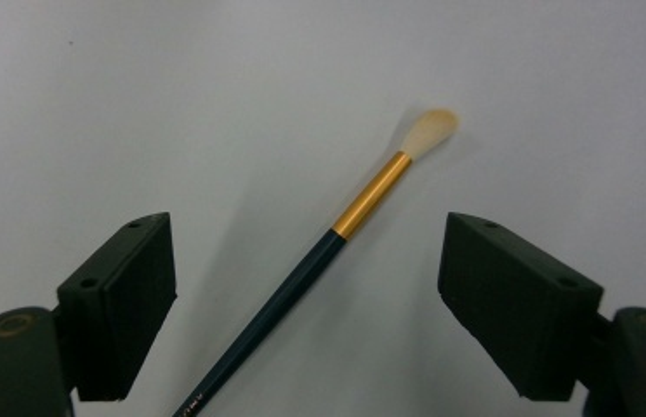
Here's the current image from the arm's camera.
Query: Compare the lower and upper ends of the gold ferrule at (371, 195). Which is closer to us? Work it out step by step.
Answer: Ends: upper (406, 154); lower (338, 234)
Axis, lower to upper (right, down, forward): (0.64, -0.76, 0.07)
Result: The lower end.
